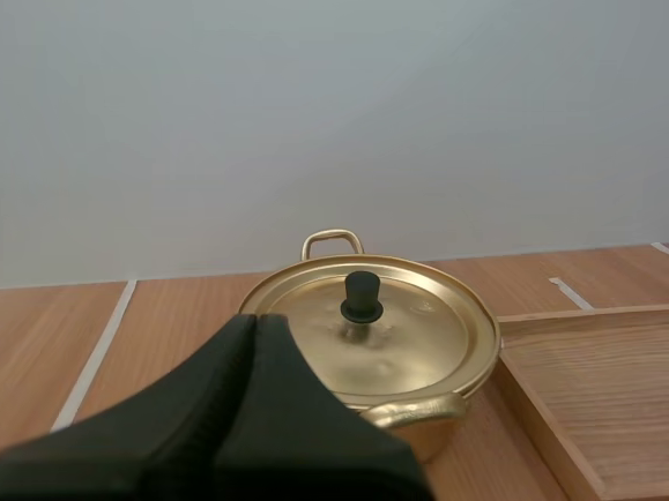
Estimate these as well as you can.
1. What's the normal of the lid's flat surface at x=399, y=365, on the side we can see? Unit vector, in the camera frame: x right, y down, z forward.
[0.02, -0.90, -0.44]
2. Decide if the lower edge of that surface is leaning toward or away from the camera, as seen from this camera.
Toward
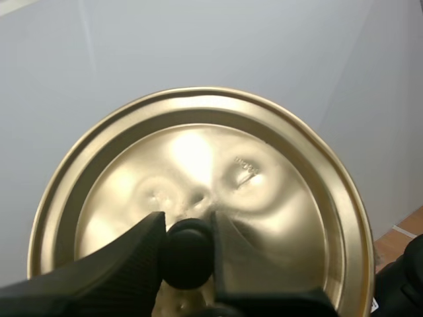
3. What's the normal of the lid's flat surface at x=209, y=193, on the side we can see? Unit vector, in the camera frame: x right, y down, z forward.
[-0.10, -0.16, -0.98]
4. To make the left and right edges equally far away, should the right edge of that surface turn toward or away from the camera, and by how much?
Turn it away from the camera by 6°
